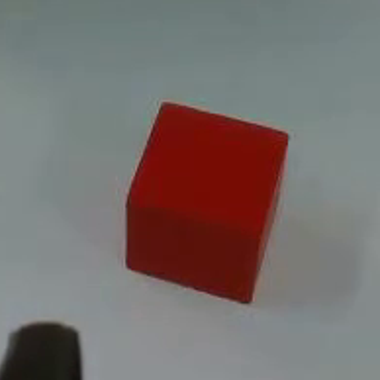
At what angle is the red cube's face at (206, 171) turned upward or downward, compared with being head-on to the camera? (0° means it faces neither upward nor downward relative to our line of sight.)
Up by 37°.

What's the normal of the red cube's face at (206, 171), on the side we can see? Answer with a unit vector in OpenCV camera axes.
[0.04, -0.59, -0.81]

